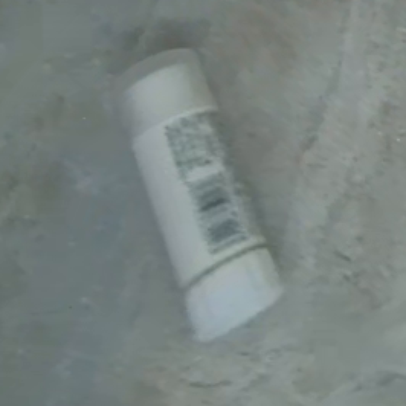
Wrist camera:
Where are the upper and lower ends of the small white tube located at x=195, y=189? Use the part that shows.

x=151, y=56 and x=241, y=325

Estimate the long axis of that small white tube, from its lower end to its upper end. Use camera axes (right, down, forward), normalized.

(-0.38, -0.88, 0.28)

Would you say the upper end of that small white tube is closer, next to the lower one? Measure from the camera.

No

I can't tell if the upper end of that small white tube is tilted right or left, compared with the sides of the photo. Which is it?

Left

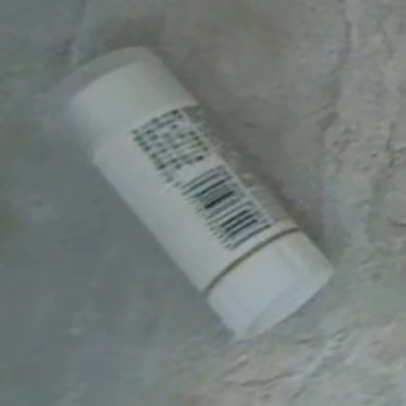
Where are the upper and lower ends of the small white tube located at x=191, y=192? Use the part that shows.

x=85, y=65 and x=292, y=313

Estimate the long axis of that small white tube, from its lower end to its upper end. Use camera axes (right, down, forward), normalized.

(-0.55, -0.76, 0.34)

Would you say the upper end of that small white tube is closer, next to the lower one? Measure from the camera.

No

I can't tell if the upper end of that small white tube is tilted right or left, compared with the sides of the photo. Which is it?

Left

